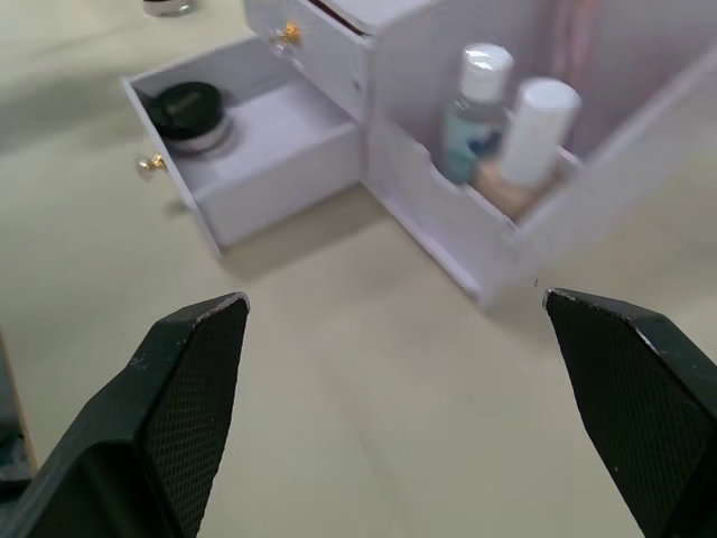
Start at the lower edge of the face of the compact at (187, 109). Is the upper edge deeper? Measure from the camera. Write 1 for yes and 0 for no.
1
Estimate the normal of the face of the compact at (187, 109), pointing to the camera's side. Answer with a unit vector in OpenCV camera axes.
x=0.02, y=-0.48, z=-0.88
